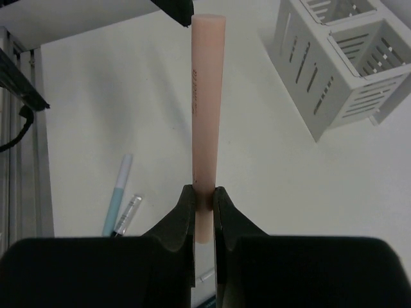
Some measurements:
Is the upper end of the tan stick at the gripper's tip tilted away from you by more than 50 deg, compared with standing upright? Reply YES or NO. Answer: NO
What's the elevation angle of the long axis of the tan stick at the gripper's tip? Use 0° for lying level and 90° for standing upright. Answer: 59 deg.
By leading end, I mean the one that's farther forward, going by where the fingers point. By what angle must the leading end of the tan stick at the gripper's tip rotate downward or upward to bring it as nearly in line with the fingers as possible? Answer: Turn it downward by 75 deg.
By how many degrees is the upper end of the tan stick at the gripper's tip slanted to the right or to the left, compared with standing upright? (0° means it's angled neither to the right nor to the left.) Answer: To the right by 12 deg.
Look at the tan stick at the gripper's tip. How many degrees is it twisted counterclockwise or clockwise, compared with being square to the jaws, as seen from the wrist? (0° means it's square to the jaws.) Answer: Clockwise by 2 deg.
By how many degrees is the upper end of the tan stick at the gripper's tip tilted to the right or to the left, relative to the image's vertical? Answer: To the right by 1 deg.
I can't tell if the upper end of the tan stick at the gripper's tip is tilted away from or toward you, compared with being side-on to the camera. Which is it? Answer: Toward me.
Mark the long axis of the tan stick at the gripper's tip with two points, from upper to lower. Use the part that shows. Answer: (x=208, y=14) and (x=202, y=242)
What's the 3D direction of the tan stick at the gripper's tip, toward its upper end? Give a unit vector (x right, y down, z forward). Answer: x=0.02, y=-0.83, z=-0.55
